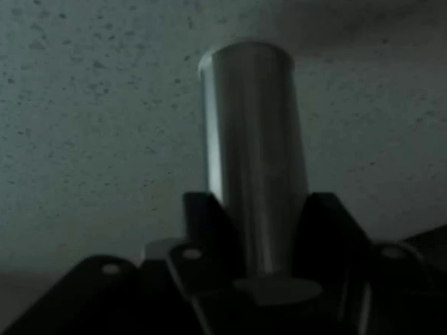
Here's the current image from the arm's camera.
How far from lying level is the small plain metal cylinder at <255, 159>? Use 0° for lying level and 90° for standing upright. 84°
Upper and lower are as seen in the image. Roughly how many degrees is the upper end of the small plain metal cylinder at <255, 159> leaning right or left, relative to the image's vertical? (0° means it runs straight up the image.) 6° left
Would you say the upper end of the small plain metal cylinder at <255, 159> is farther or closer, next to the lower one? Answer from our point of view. farther
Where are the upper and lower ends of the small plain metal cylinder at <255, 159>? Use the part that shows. <243, 41> and <268, 277>
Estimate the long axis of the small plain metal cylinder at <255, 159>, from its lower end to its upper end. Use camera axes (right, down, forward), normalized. (-0.06, -0.85, 0.53)
